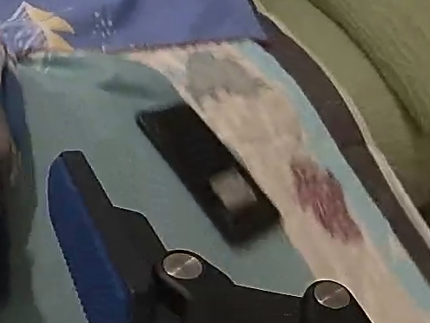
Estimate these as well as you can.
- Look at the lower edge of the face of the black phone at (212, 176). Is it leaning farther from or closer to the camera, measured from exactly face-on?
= closer to the camera
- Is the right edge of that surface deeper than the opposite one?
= yep
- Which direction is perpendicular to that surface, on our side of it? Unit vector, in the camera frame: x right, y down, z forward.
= (0.43, -0.66, -0.61)
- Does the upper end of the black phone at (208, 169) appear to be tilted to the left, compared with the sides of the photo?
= yep
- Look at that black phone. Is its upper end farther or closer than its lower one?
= farther
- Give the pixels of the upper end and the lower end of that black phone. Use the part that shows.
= (154, 98) and (258, 241)
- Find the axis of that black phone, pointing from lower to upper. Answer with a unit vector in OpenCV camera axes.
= (-0.57, -0.72, 0.39)
